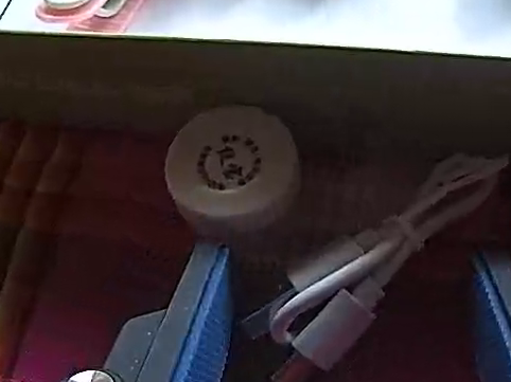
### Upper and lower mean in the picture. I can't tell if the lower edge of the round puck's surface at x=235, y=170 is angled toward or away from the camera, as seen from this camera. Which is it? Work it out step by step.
Normal (right, down, forward): [-0.19, -0.45, -0.87]
Result: toward

